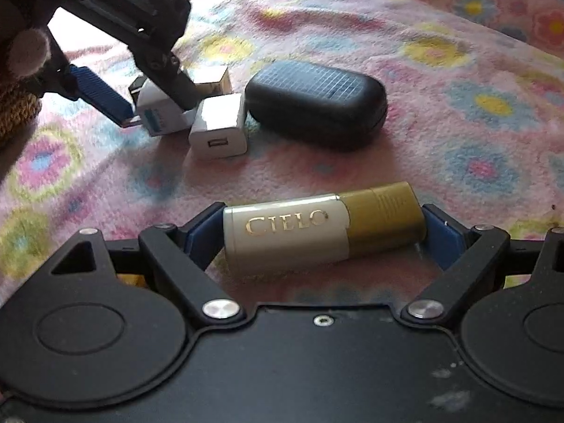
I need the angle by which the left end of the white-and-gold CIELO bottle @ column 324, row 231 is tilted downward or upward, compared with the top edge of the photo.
Down by 11°.

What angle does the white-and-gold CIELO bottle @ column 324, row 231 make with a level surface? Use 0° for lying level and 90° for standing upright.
1°.

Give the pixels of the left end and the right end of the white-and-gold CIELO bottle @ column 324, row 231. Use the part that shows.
column 223, row 247 and column 423, row 209

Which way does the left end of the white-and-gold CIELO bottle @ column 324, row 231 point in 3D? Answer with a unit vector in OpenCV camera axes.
[-0.99, 0.17, -0.02]

